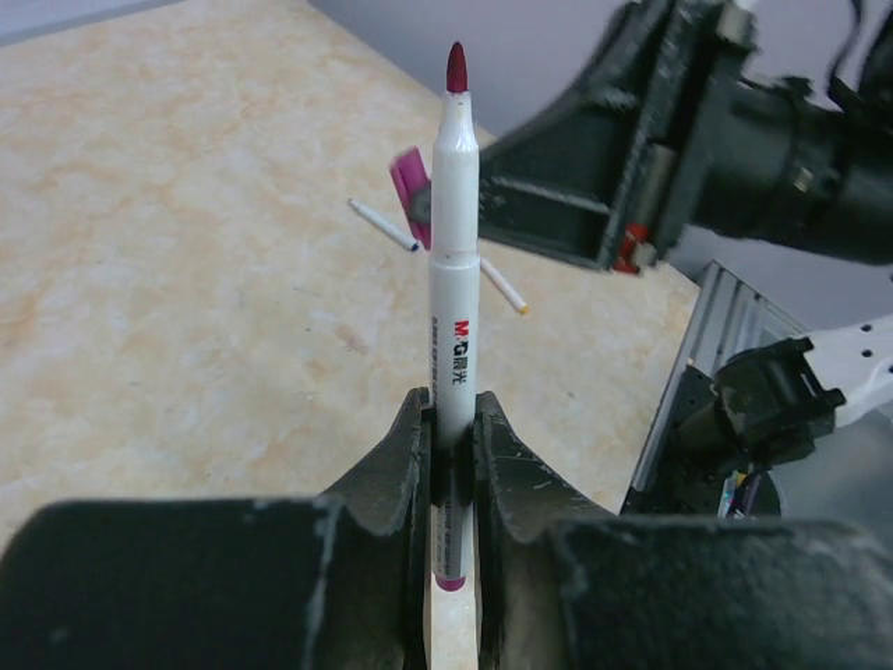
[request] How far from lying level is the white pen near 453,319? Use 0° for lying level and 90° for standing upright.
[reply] 57°
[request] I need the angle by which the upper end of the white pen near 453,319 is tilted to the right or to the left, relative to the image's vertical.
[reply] Right by 1°
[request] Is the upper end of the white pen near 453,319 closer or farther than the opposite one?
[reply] Closer
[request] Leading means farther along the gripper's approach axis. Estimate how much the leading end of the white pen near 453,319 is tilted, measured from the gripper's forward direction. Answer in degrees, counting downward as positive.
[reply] -69
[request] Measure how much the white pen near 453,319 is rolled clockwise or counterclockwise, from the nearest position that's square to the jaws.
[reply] CW by 1°
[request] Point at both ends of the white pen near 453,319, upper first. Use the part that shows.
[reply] 456,42 and 451,589
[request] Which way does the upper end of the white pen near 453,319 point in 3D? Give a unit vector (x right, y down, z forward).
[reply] [0.00, -0.88, -0.48]
